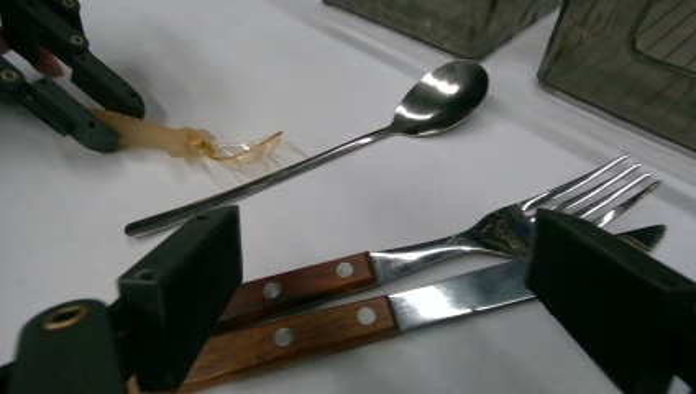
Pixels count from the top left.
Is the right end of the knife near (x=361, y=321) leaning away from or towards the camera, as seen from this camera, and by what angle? Away from the camera by 7°
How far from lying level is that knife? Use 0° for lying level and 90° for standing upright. 5°
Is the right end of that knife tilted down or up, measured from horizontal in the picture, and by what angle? Up by 15°
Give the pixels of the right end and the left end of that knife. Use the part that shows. (x=532, y=276) and (x=182, y=367)
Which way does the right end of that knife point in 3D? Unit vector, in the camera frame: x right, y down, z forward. [0.97, -0.20, 0.14]
